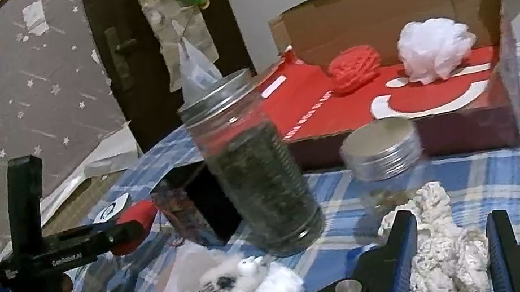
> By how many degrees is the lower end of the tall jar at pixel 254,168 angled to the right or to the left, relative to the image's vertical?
right by 29°
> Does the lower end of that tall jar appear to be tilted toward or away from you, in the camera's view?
away
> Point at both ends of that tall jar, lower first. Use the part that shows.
303,249 and 213,83
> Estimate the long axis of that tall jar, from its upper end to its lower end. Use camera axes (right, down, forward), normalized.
[0.44, 0.83, 0.33]
